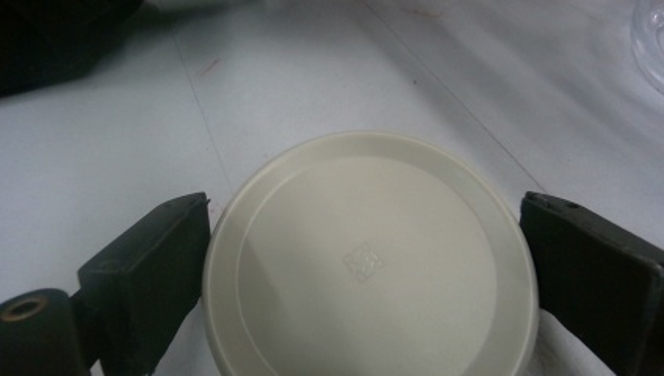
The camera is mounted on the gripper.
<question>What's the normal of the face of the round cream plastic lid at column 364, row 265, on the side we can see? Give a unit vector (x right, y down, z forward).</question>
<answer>x=-0.05, y=-0.47, z=-0.88</answer>
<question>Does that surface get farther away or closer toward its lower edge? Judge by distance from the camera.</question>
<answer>closer</answer>
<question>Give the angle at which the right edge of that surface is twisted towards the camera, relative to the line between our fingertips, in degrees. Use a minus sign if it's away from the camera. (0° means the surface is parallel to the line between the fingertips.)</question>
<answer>4</answer>
